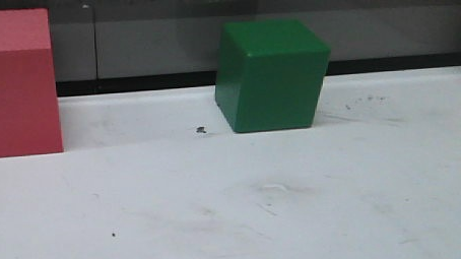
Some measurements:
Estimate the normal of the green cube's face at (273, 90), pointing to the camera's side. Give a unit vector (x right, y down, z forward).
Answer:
[0.23, 0.52, -0.83]
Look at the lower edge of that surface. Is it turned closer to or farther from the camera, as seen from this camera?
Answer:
farther from the camera
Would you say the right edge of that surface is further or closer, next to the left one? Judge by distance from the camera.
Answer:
further
